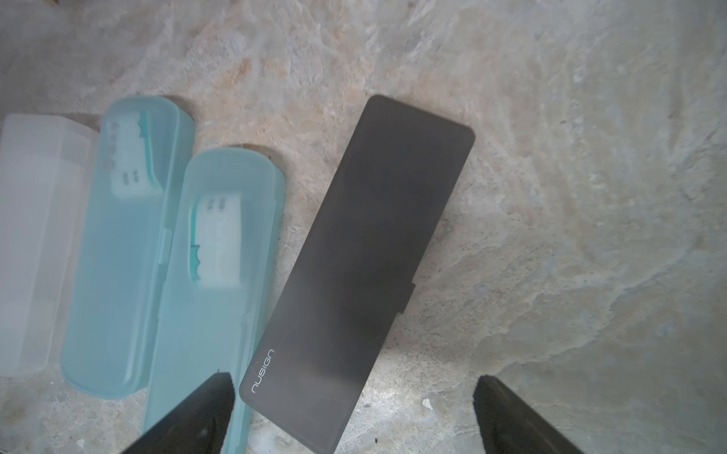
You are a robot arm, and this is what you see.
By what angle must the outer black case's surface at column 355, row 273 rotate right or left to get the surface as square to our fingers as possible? Turn it right by 10 deg.
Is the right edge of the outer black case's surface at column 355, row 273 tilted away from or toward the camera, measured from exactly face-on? Toward.
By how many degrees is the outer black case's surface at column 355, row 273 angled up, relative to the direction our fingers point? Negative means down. 30
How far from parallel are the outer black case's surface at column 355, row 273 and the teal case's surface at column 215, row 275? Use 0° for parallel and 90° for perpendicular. 2 deg.
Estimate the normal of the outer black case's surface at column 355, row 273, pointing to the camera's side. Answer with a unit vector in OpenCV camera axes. [-0.13, -0.10, -0.99]
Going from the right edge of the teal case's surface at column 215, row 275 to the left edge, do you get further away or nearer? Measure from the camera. Further away.
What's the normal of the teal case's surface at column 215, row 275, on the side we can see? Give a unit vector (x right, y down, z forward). [-0.12, -0.13, -0.98]
